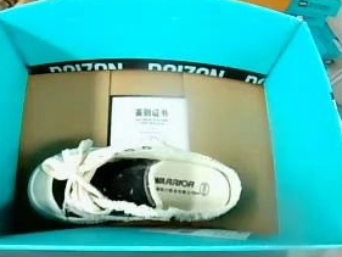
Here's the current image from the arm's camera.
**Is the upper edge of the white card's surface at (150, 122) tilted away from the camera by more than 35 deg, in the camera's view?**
Nope

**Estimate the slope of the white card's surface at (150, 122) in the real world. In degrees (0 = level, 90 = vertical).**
1 deg

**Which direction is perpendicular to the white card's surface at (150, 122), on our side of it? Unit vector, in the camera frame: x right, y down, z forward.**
[0.09, -0.37, -0.92]

